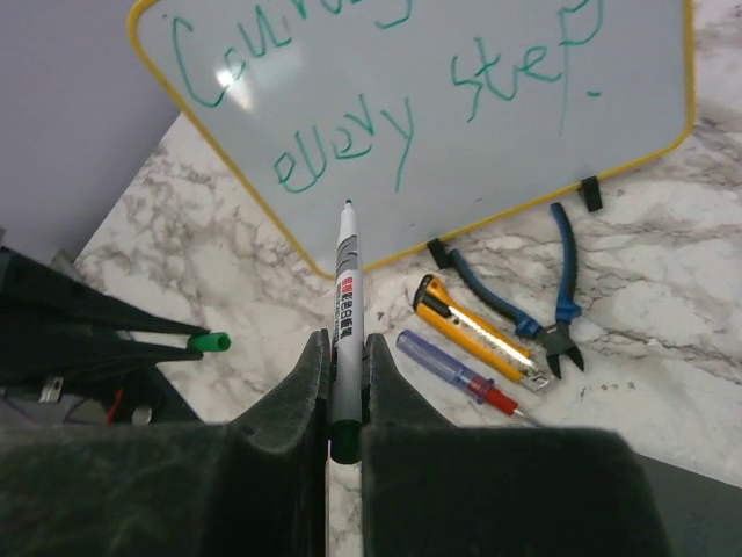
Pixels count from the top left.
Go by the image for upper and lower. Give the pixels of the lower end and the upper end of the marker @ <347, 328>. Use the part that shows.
<345, 463> and <349, 200>
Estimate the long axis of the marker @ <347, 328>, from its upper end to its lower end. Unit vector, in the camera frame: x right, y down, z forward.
x=0.03, y=0.57, z=-0.82
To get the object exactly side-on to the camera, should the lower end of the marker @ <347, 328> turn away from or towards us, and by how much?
Turn it away from us by 54°.
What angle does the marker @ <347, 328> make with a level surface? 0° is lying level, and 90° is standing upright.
29°.
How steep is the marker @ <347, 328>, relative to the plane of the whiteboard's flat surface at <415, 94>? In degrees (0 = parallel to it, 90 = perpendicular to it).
81°.
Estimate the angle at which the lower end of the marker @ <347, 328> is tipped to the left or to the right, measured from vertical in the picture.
To the left by 1°.
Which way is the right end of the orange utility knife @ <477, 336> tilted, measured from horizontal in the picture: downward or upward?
Downward.
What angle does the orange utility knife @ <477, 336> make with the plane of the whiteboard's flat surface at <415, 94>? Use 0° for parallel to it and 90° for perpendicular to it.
48°.
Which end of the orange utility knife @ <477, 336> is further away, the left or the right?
The left end.
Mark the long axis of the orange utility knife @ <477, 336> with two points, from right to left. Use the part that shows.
<544, 387> and <414, 289>
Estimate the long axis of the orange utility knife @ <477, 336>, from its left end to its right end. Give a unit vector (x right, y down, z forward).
x=0.68, y=0.53, z=-0.51
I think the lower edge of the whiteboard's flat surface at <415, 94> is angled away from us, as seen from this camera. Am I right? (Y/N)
Y
